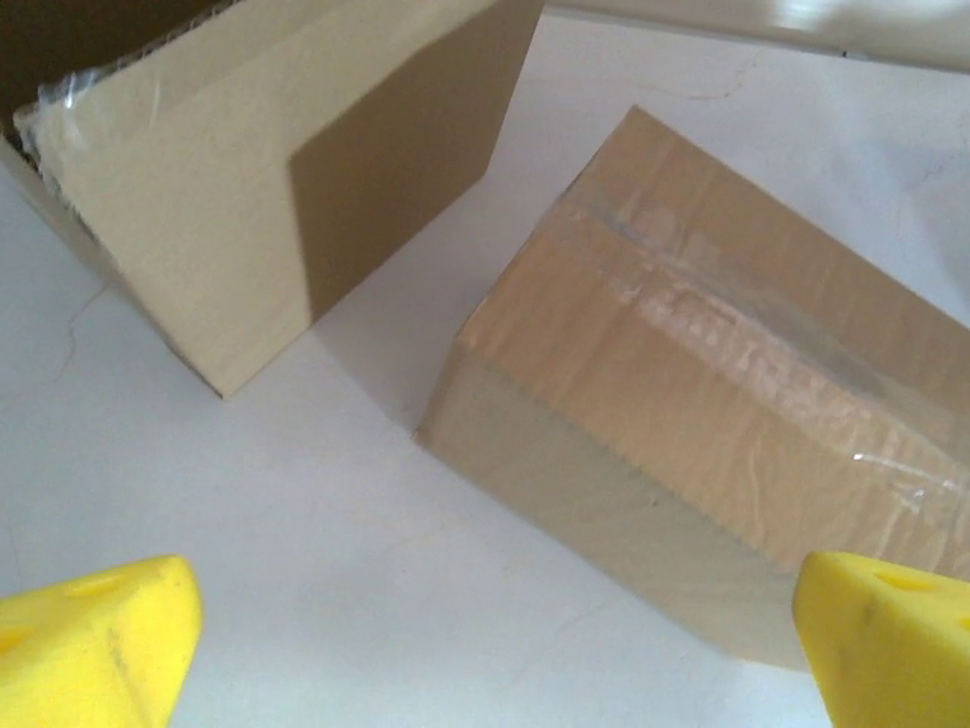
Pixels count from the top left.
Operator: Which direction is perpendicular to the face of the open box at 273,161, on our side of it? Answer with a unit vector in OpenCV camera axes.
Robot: [0.74, 0.68, -0.04]
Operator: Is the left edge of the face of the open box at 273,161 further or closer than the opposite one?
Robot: Closer
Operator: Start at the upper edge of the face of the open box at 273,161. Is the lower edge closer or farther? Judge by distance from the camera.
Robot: Farther
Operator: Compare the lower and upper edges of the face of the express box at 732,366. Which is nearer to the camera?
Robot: Lower
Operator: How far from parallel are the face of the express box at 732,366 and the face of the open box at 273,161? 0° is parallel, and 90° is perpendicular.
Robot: 87 deg
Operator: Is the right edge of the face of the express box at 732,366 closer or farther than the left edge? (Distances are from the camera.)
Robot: Farther
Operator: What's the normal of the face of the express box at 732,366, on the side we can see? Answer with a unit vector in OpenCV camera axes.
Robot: [0.20, -0.33, -0.92]
